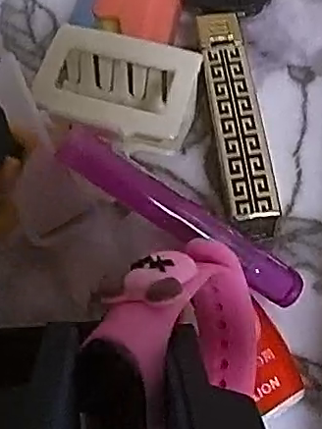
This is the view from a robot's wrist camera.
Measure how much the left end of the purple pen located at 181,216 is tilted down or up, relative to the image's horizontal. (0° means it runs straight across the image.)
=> 31 deg up
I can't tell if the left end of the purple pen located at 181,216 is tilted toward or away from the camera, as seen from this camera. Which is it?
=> Toward the camera
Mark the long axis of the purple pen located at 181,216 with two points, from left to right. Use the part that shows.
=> 59,142 and 303,289
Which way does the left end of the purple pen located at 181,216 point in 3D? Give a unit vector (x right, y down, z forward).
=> (-0.85, -0.51, -0.15)
